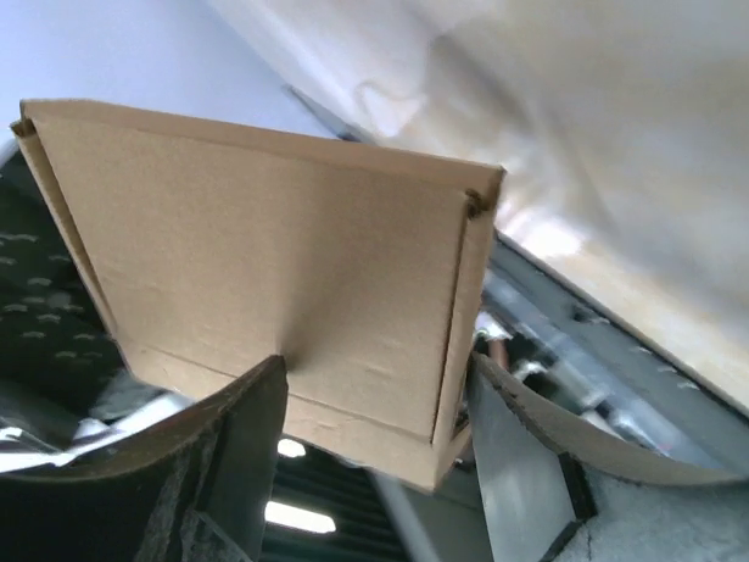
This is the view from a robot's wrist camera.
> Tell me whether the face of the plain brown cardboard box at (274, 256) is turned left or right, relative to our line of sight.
left
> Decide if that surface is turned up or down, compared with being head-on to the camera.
down
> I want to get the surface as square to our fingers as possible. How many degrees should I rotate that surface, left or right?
turn it 22° right
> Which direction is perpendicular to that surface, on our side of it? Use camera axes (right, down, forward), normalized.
x=-0.38, y=0.54, z=-0.75
